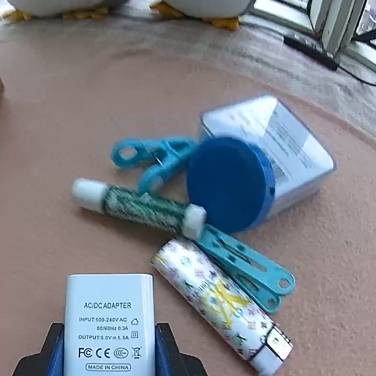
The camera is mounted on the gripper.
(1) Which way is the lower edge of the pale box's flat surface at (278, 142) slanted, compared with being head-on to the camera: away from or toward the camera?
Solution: Toward
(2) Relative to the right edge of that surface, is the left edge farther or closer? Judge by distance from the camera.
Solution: Closer
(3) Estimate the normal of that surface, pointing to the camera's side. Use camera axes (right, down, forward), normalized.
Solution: [0.12, -0.55, -0.83]
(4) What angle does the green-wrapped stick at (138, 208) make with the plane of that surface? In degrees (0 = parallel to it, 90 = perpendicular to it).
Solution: 7 degrees
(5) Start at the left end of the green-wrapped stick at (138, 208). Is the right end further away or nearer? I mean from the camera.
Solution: Nearer
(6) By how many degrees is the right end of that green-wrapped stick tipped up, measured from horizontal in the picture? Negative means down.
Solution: -16
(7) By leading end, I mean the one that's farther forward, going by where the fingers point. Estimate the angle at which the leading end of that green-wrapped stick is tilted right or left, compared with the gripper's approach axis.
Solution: 64 degrees left
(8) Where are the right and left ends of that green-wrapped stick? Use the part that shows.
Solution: (205, 229) and (71, 189)
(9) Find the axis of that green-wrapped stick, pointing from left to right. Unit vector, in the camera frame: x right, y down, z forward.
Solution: [0.95, 0.26, -0.18]
